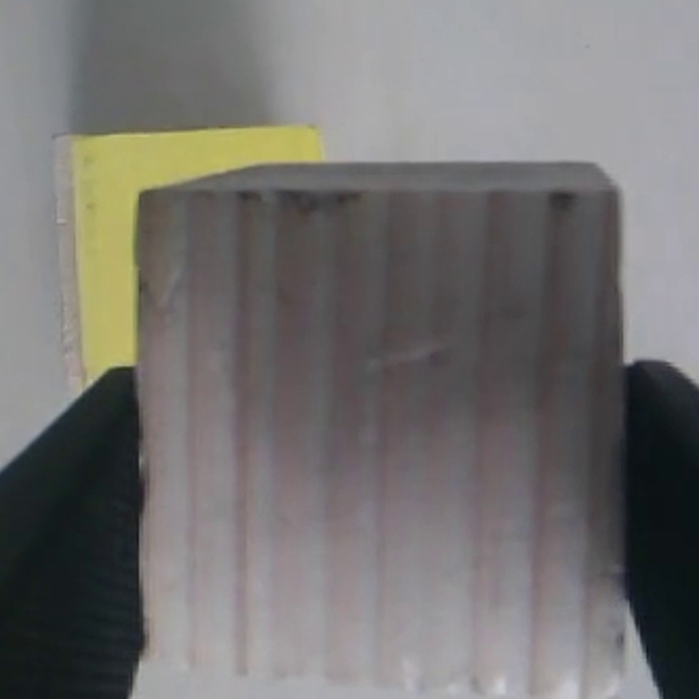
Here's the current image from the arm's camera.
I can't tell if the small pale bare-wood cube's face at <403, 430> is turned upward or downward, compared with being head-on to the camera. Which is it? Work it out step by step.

Normal (right, down, forward): (-0.14, 0.15, -0.98)
Result: Downward.

